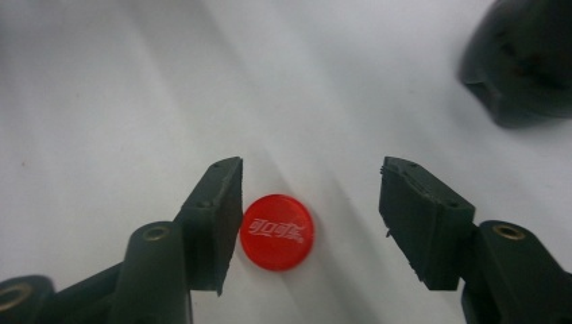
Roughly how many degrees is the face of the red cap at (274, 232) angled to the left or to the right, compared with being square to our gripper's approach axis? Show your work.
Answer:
Normal (right, down, forward): (-0.01, -0.25, -0.97)
Fingers: (-0.01, -0.30, 0.96)
Result: 2° to the left
